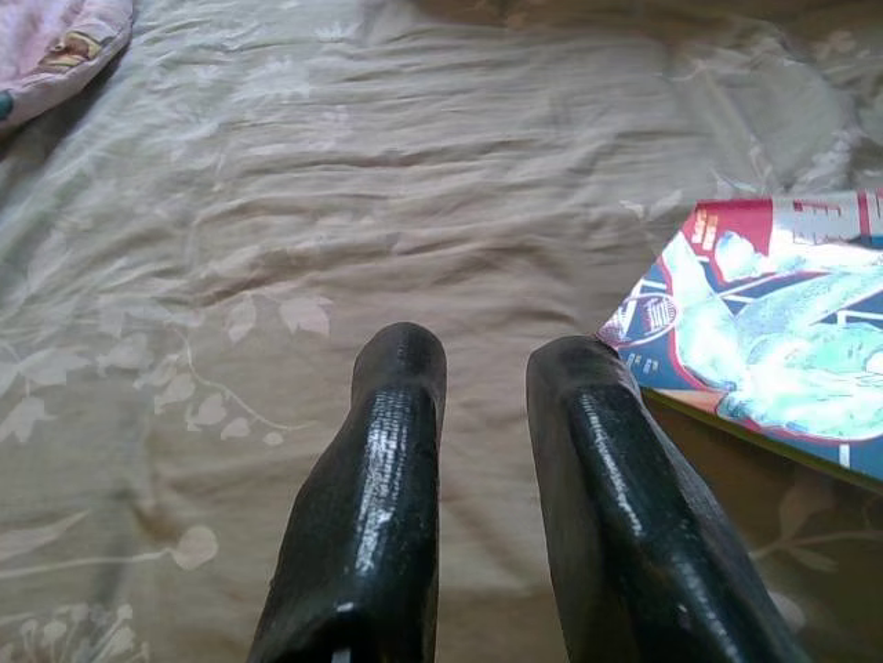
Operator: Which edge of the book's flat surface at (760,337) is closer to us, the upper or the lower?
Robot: the lower edge
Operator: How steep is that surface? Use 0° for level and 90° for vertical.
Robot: 27 degrees
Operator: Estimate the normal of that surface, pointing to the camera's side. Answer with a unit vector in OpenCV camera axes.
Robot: (-0.49, -0.60, -0.63)
